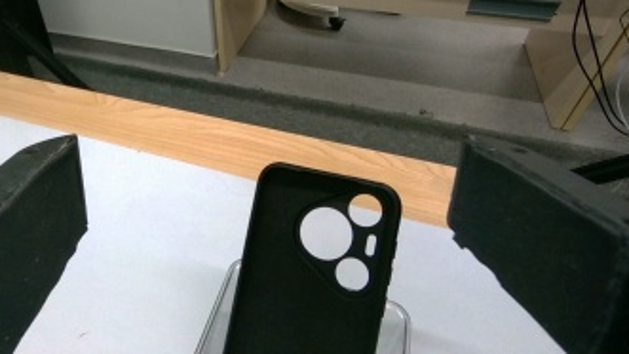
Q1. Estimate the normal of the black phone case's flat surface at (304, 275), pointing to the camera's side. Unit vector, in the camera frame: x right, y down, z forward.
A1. x=-0.07, y=-0.01, z=-1.00

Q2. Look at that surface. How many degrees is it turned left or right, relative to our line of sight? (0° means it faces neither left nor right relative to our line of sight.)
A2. Left by 6°

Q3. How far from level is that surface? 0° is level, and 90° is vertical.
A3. 44°

